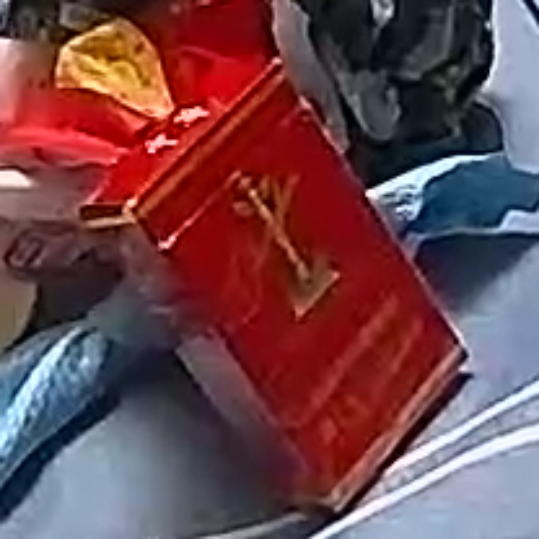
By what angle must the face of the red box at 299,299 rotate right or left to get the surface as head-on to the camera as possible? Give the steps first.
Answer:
Normal (right, down, forward): x=0.56, y=-0.08, z=-0.82
Result: turn it 35 deg left
